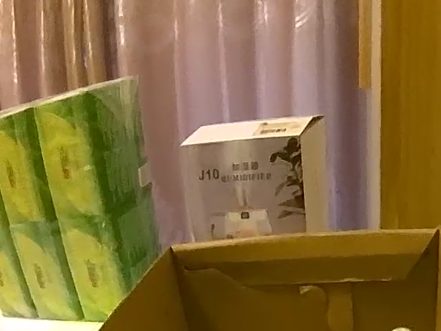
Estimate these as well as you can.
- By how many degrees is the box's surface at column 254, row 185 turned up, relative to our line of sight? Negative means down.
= -16
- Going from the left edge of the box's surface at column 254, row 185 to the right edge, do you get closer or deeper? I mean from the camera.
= Closer
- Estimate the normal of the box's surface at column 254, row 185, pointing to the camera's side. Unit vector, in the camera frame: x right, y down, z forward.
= x=-0.36, y=0.22, z=-0.91
